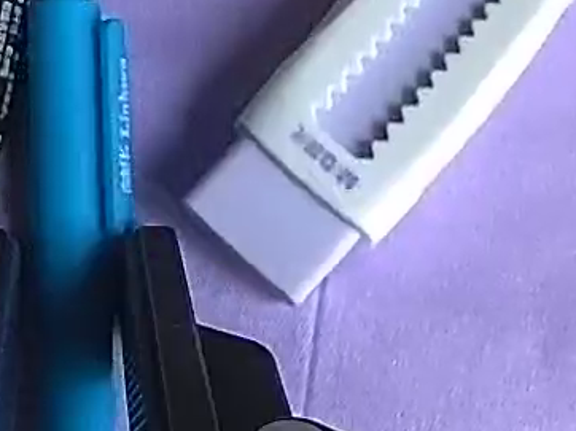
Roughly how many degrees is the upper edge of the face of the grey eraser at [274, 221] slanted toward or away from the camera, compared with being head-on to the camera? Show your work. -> Normal (right, down, forward): (0.04, 0.01, -1.00)
Result: 1° toward
